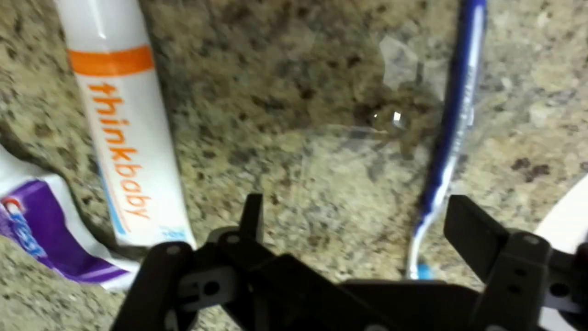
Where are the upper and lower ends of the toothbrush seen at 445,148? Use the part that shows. 487,0 and 408,278
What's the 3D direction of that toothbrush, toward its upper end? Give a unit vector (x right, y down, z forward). (0.06, -0.89, -0.45)
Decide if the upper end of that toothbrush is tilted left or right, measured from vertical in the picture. right
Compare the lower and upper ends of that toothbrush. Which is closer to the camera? upper
